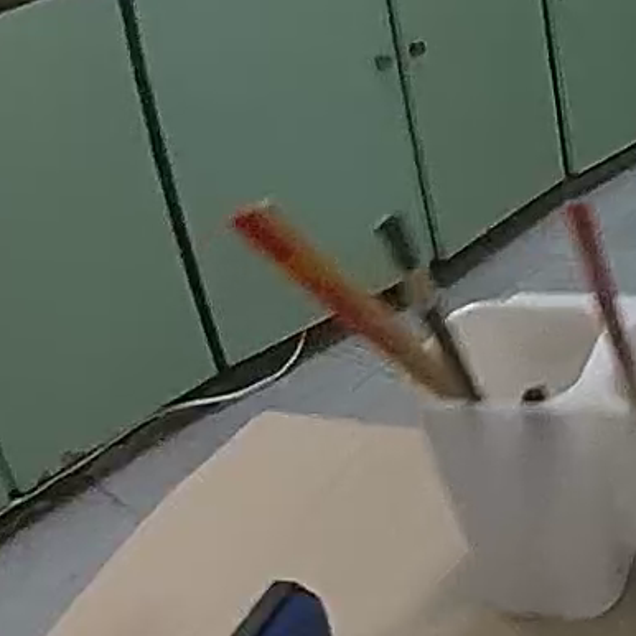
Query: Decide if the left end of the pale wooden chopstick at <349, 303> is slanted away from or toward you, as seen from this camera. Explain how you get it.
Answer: Ends: left <243, 204>; right <459, 399>
Axis, right to left (right, down, forward): [-0.69, -0.59, -0.42]
Result: toward
